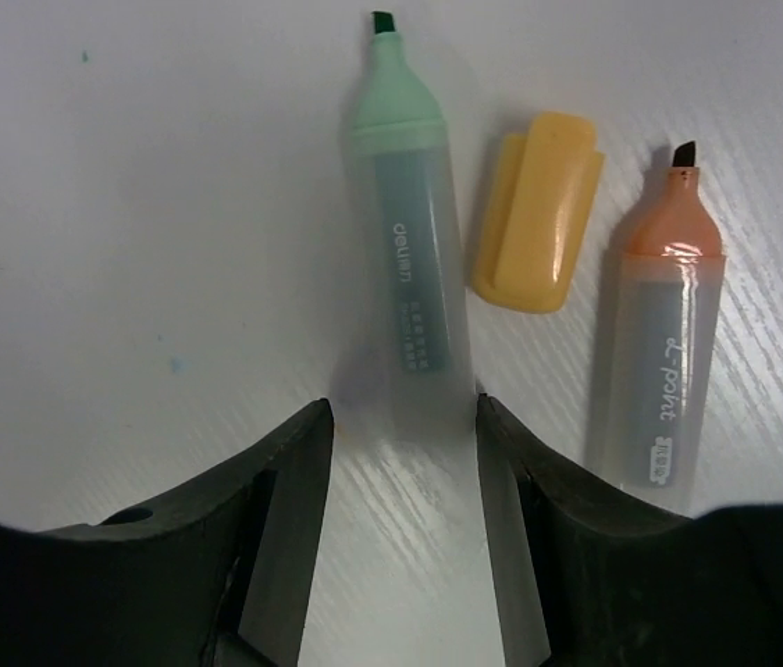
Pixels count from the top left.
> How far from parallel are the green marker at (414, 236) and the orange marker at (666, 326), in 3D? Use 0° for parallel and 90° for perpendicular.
8°
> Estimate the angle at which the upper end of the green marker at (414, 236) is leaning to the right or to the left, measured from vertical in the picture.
8° to the left
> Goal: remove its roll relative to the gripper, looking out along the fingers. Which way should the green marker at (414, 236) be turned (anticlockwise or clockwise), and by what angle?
turn it 9° clockwise
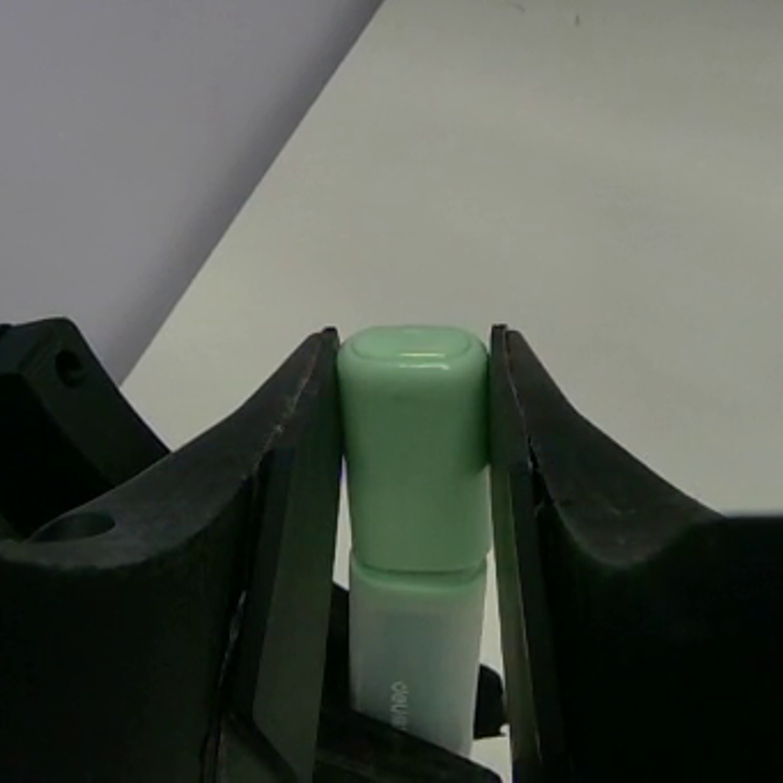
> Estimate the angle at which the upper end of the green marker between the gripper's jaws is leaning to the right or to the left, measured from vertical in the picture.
0°
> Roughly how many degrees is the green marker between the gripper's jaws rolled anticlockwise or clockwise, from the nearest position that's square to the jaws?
2° clockwise
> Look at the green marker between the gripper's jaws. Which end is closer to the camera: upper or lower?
the upper end
